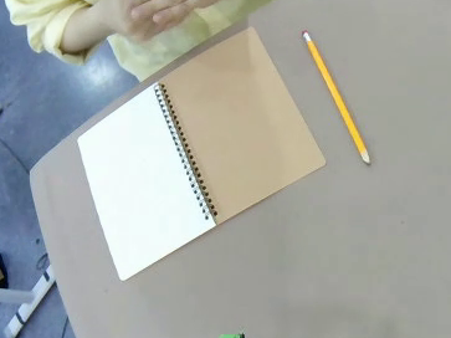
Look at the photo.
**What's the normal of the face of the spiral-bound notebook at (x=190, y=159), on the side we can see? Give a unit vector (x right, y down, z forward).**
x=-0.38, y=-0.25, z=-0.89

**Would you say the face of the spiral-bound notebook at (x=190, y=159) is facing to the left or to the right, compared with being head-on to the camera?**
Left

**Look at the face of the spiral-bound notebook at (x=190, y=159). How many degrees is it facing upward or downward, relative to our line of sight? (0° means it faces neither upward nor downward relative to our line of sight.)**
Up by 18 degrees

